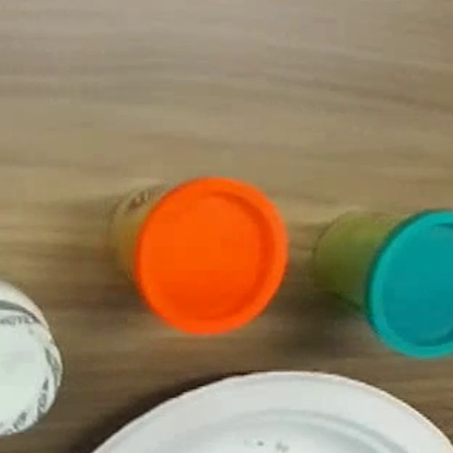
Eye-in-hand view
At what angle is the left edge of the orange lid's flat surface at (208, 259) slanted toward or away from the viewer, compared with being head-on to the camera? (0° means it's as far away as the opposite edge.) toward the viewer by 29 deg
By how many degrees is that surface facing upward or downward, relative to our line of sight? downward by 9 deg
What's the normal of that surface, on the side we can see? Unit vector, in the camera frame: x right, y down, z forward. [0.49, 0.12, -0.86]
